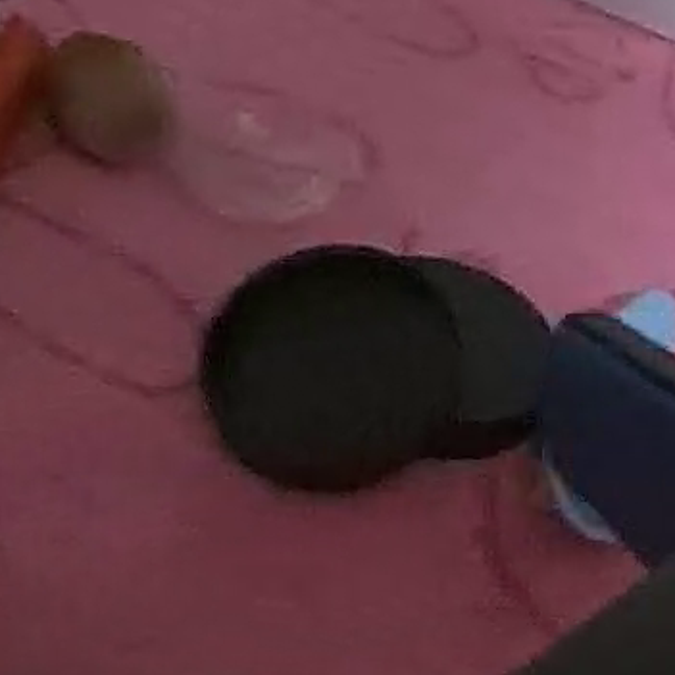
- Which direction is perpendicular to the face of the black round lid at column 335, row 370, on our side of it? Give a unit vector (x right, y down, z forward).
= [0.08, -0.58, -0.81]
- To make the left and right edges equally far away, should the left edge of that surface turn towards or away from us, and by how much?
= Turn it 6° away from us.
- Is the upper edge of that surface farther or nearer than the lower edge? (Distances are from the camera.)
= Farther.
